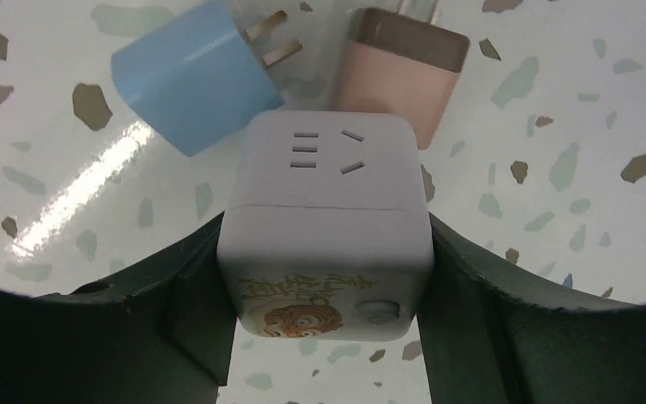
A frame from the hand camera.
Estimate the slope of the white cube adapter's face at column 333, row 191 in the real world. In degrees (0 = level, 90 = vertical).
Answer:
60°
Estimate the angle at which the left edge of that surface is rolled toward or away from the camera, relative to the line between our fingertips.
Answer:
2° toward
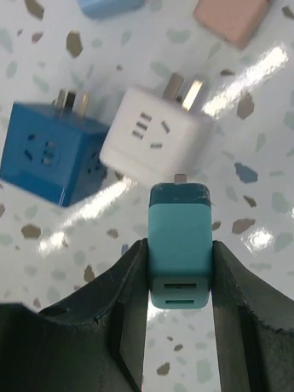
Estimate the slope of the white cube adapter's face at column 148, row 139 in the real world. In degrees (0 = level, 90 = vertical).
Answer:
1°
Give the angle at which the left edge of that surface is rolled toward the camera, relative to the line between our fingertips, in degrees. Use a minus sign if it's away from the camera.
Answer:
-11
